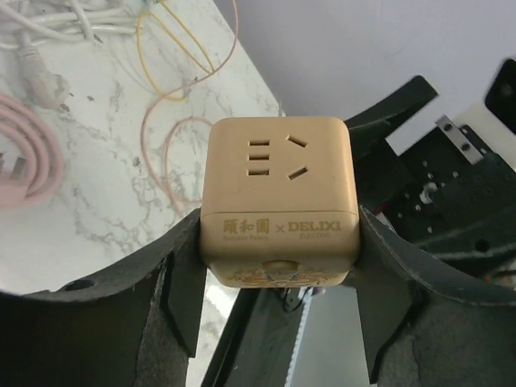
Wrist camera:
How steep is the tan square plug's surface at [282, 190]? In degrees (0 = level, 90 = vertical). 57 deg
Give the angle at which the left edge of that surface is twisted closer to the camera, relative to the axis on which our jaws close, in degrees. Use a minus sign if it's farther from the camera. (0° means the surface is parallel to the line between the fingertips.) -1
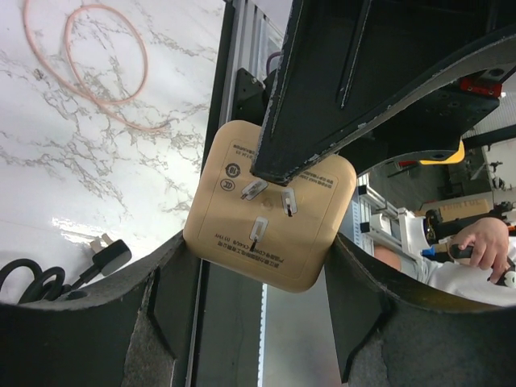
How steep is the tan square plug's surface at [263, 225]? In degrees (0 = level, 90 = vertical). 56 deg
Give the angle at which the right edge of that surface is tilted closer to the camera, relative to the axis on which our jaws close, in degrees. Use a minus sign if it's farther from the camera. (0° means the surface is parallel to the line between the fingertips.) 3
